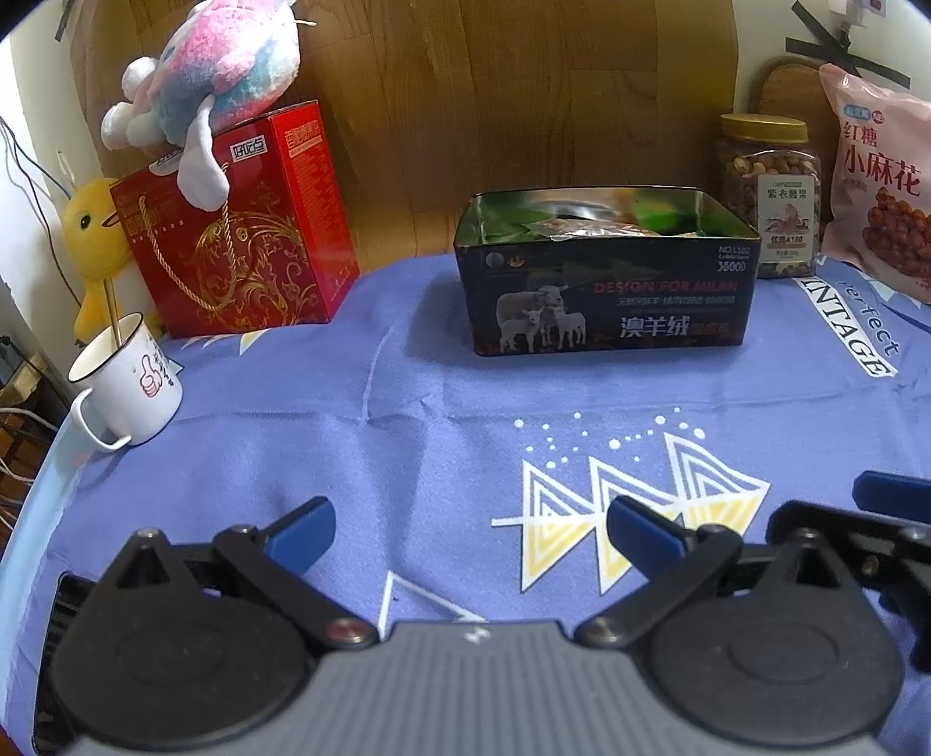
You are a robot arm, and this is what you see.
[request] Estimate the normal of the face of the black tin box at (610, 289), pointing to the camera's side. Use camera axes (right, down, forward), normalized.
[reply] x=-0.11, y=0.63, z=-0.77
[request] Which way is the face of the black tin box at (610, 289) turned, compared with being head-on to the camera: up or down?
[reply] Down
